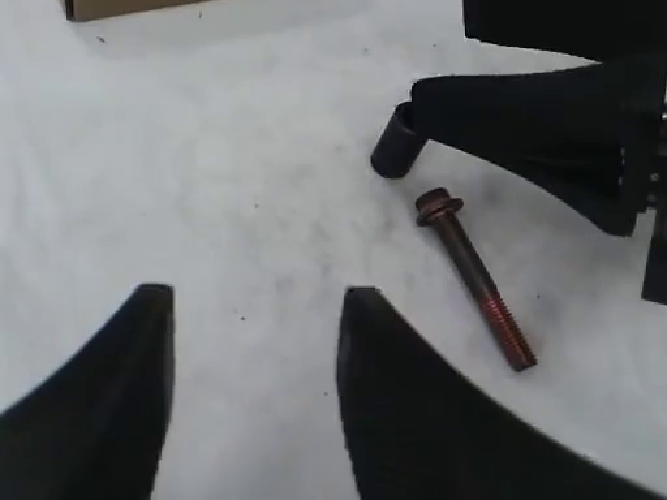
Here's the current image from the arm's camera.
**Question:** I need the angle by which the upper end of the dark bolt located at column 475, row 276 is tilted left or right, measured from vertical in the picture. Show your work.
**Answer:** Ends: upper column 429, row 192; lower column 525, row 369
Result: 29 degrees left

